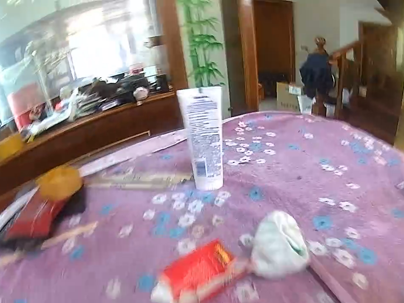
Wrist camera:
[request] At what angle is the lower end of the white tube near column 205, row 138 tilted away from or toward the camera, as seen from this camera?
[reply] away from the camera by 13 degrees
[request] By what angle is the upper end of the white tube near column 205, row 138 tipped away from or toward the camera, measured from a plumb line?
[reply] away from the camera by 6 degrees
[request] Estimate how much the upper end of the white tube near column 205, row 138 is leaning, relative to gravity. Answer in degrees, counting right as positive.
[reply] 0
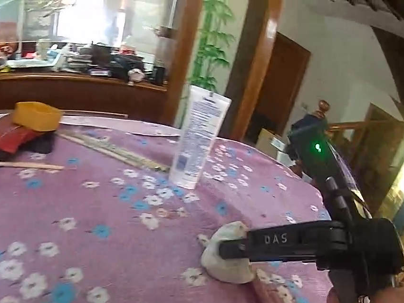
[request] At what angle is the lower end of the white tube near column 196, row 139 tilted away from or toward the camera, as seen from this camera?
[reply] away from the camera by 8 degrees
